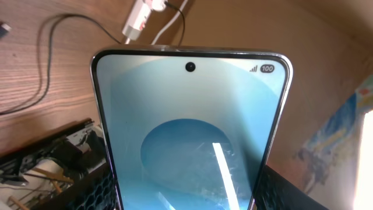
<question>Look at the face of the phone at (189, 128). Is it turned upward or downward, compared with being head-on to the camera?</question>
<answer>Down.</answer>
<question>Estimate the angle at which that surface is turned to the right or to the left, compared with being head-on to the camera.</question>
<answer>1 deg left.</answer>
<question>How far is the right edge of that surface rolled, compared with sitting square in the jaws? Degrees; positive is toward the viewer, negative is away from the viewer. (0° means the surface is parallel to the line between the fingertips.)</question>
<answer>1</answer>
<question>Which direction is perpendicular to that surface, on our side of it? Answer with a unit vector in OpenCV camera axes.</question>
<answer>x=-0.03, y=0.42, z=-0.91</answer>
